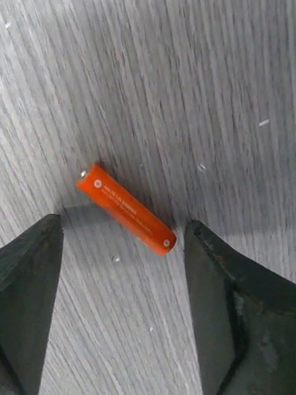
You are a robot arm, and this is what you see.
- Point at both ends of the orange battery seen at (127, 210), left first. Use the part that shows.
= (83, 172) and (172, 248)
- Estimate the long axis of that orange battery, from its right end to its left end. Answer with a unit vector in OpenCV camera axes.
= [-0.69, -0.61, -0.39]
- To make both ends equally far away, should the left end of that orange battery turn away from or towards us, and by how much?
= Turn it 22° away from us
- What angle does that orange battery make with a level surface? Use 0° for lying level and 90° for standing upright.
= 0°
